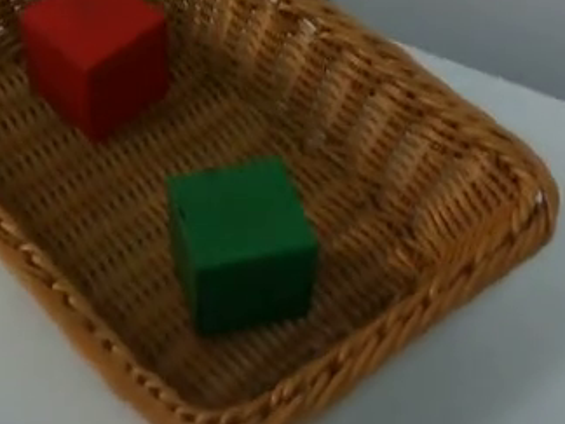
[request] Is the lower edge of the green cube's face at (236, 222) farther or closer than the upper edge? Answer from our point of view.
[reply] Closer
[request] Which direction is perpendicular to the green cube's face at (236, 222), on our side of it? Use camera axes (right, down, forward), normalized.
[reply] [0.08, -0.63, -0.77]
